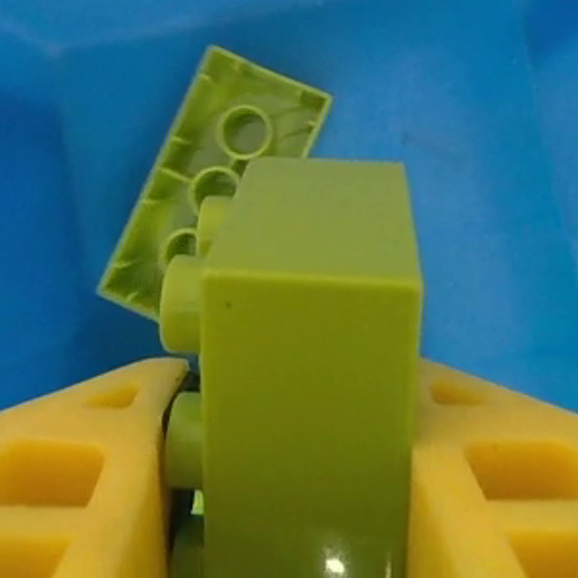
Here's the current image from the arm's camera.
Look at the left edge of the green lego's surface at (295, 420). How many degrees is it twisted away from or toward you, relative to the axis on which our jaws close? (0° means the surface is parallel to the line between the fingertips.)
Away by 6 degrees
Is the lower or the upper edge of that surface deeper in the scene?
Lower
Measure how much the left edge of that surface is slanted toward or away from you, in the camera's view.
Away by 7 degrees
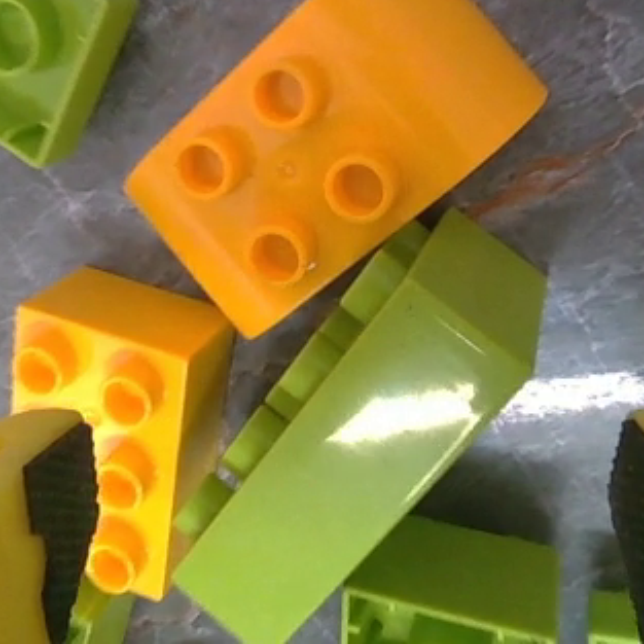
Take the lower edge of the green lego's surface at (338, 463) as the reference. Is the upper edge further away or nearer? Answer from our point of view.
Nearer
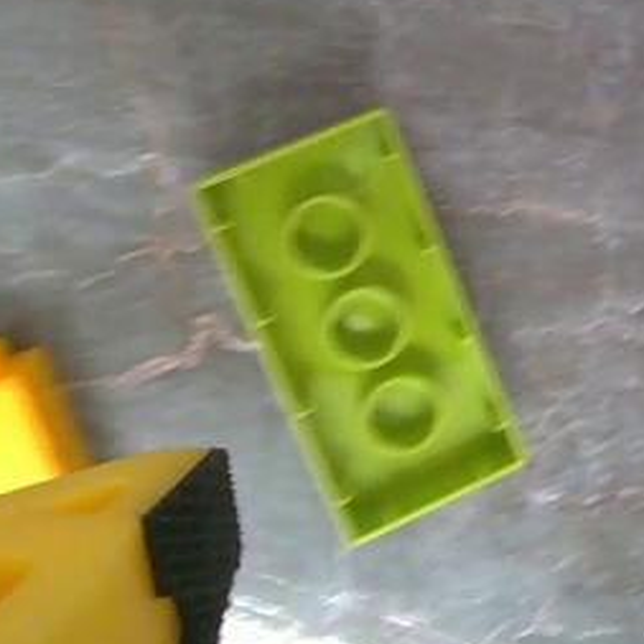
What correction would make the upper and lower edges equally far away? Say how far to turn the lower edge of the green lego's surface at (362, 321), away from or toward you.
Turn it toward me by 16 degrees
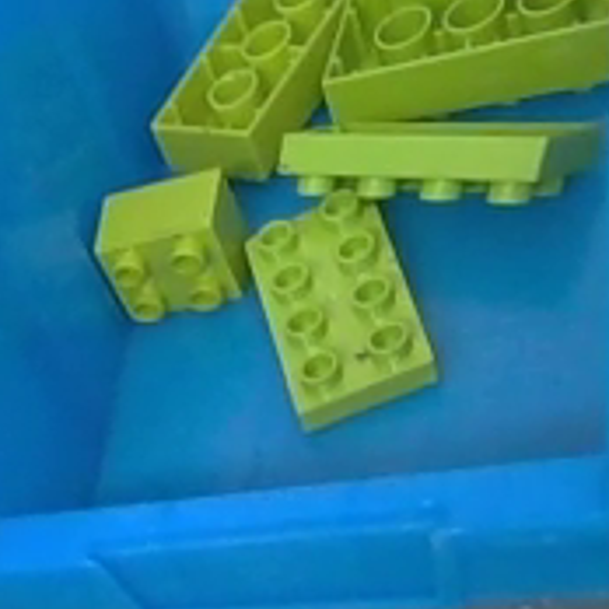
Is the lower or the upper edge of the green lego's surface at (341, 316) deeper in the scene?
Upper
